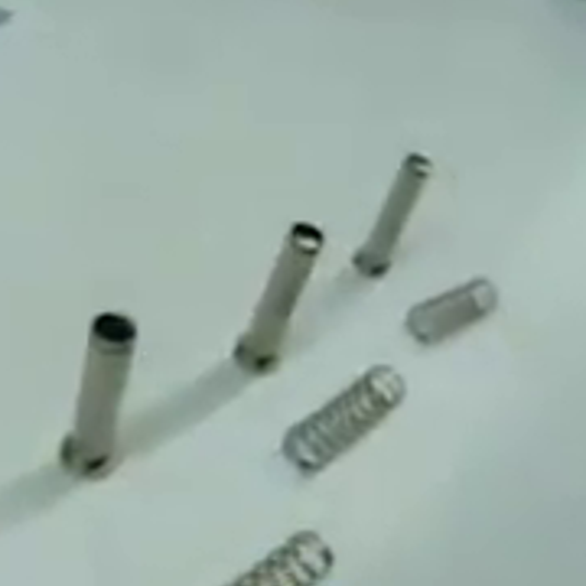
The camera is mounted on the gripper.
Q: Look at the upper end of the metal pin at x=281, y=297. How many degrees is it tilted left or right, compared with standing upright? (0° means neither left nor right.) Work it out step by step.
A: Ends: upper x=311, y=224; lower x=249, y=369
Axis, lower to upper (right, down, forward): (0.31, -0.71, -0.63)
Up: (0.32, -0.71, -0.63)
Result: 0°
